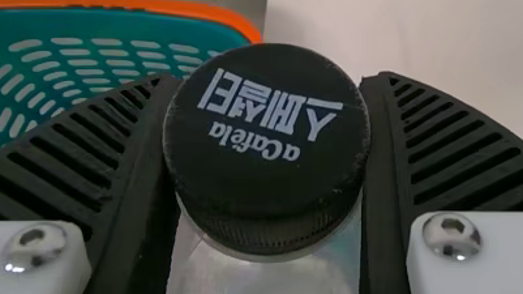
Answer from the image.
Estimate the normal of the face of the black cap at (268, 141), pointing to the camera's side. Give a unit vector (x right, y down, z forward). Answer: x=-0.06, y=-0.44, z=-0.90
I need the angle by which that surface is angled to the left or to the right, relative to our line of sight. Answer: 3 degrees to the left.
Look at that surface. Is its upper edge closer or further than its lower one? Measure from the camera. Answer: Further.
